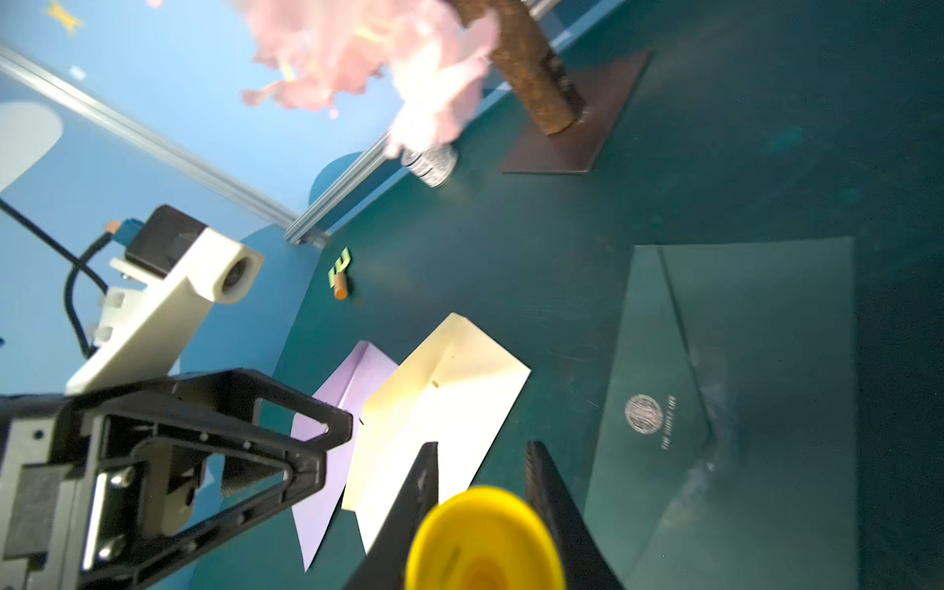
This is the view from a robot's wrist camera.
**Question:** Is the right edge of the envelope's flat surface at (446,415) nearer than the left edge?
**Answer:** yes

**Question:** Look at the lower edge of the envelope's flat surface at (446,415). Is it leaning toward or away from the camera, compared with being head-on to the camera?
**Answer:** toward

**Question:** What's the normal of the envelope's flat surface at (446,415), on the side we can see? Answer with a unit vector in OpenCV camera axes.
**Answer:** (-0.67, -0.42, -0.61)

